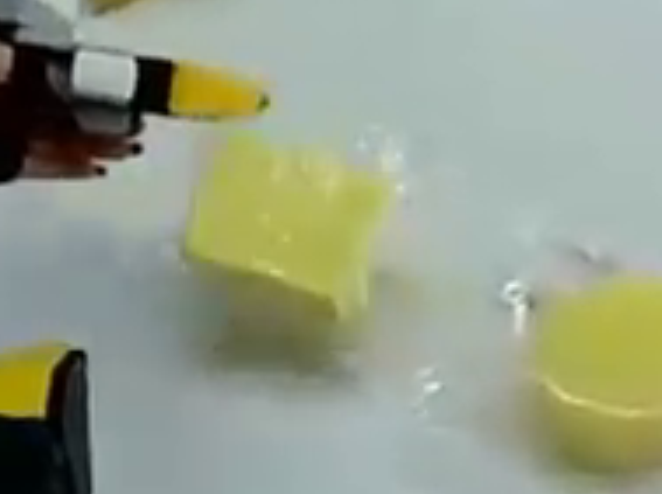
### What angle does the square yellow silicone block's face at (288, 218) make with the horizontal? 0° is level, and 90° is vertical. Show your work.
Normal (right, down, forward): (-0.14, -0.27, -0.95)
Up: (-0.30, -0.67, -0.67)
Result: 30°.

